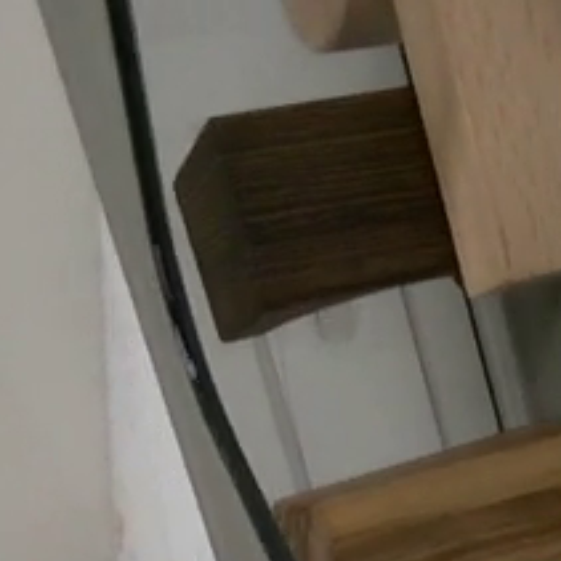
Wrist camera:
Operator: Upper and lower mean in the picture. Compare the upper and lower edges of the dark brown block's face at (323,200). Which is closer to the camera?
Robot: Lower.
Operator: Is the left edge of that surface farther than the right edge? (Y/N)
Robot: N
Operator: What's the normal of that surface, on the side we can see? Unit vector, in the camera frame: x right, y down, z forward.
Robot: x=0.28, y=-0.19, z=-0.94
